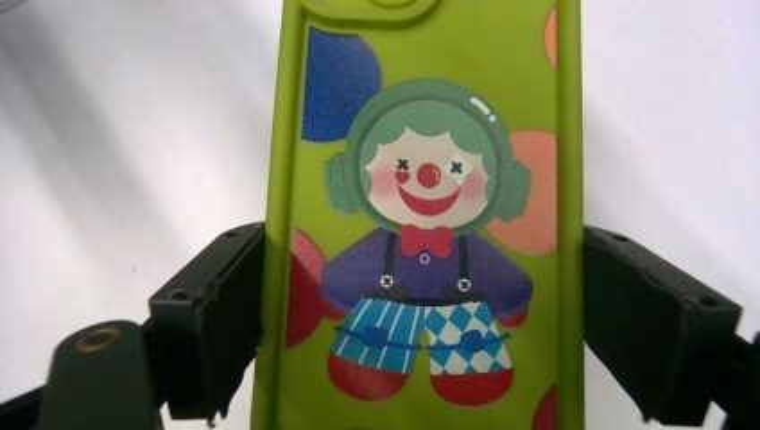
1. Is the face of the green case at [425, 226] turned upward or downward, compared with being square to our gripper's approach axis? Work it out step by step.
Normal (right, down, forward): x=-0.01, y=-0.11, z=-0.99
Fingers: x=0.00, y=-0.31, z=0.95
Result: Up.
